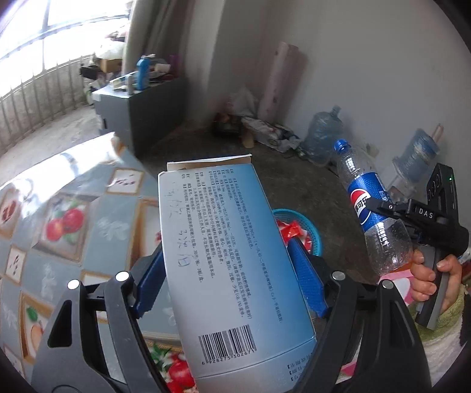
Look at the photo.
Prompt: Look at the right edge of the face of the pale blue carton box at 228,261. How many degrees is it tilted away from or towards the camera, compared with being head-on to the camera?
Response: Away from the camera by 6°

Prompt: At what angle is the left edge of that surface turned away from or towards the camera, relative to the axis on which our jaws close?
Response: Towards the camera by 6°

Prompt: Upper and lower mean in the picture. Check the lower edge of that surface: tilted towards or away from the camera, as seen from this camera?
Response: Towards the camera

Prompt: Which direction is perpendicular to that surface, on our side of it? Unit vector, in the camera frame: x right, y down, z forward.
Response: x=0.13, y=-0.59, z=-0.80

